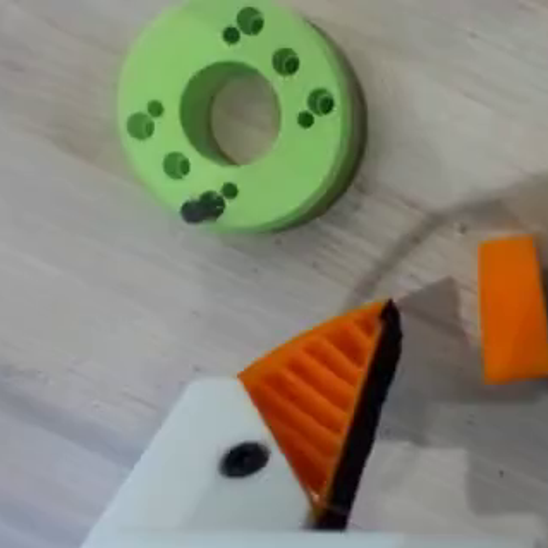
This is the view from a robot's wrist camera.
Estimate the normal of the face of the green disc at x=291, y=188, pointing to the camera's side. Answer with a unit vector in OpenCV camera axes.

x=-0.38, y=0.08, z=-0.92

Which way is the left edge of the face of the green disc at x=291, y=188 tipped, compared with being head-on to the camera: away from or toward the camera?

Away.

